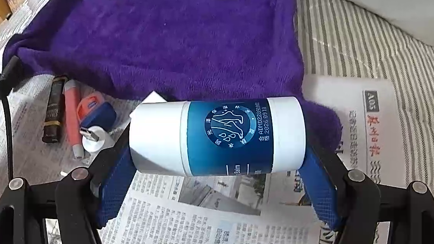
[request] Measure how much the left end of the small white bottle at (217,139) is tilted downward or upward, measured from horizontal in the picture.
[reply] 2° downward
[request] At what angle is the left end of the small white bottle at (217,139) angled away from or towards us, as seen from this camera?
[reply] 5° away from us
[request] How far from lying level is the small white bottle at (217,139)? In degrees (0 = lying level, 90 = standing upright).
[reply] 2°
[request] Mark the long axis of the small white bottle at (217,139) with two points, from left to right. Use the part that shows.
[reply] (129,139) and (305,132)
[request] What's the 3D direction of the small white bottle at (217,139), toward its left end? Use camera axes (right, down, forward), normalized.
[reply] [-1.00, 0.04, 0.08]
